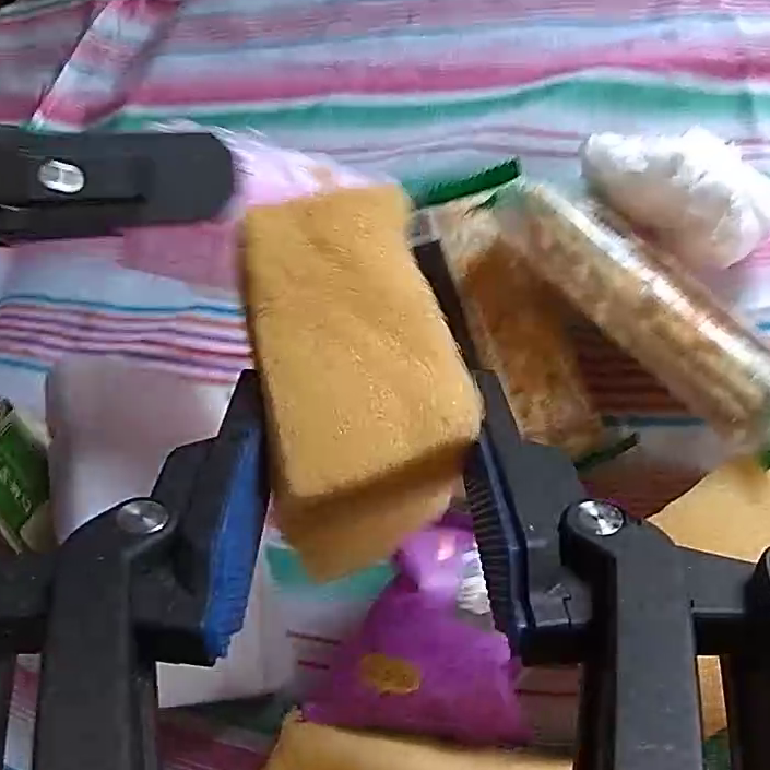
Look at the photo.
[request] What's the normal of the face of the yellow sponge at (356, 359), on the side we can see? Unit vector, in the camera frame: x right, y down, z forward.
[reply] [0.01, -0.44, -0.90]
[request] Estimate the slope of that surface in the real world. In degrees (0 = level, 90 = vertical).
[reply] 13 degrees.
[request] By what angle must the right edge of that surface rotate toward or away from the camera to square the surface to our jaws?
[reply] Turn it away from the camera by 1 degree.
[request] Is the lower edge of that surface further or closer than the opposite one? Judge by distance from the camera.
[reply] Closer.
